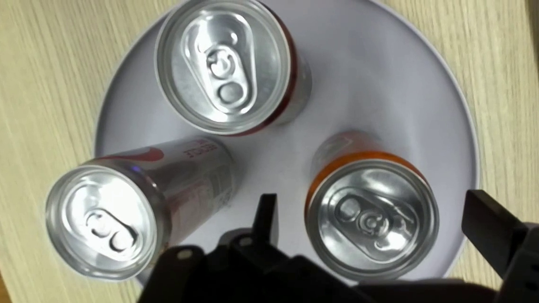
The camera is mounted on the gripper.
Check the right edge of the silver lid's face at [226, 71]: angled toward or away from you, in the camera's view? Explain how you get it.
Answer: Normal (right, down, forward): (-0.20, 0.15, -0.97)
Result: toward me
